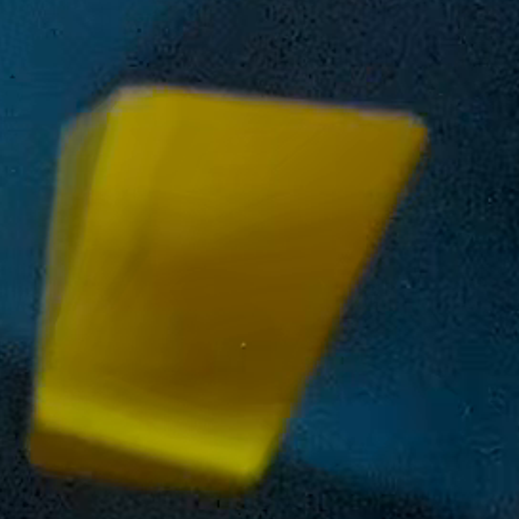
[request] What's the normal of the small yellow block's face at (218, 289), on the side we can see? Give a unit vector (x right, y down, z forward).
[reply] (0.17, 0.32, -0.93)
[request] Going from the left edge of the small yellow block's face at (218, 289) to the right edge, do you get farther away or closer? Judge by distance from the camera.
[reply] farther away
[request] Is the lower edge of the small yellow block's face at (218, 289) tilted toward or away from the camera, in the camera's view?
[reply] away from the camera
